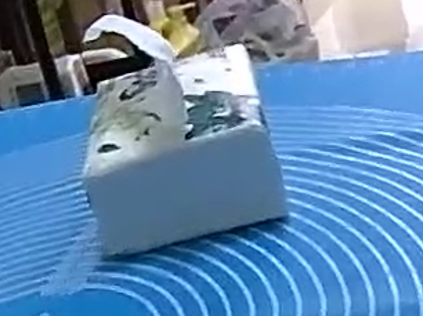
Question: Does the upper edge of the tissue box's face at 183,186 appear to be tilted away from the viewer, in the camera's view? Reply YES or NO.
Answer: NO

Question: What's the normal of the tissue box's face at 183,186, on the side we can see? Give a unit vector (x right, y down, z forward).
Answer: [0.03, 0.34, -0.94]

